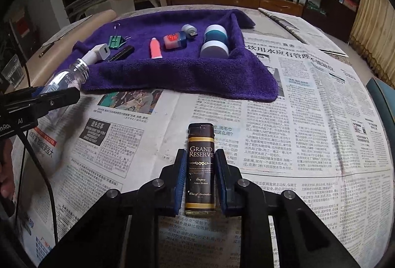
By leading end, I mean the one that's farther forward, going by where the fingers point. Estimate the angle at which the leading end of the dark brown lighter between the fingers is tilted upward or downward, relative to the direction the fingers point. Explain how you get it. Ends: upper 202,122; lower 200,215
Axis, lower to upper (right, down, forward): [0.03, -0.91, 0.41]
Fingers: [0.02, -0.37, 0.93]
Result: 44° up
